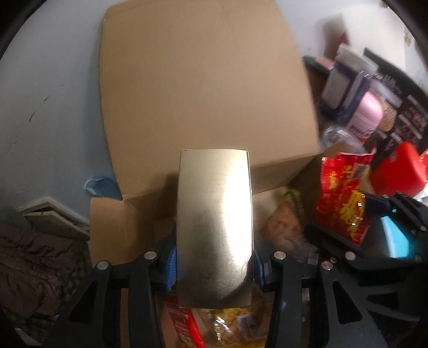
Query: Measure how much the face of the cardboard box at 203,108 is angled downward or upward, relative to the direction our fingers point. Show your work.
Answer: Normal (right, down, forward): [0.17, 0.22, -0.96]
Fingers: [-0.01, -0.22, 0.97]
Result: 0°
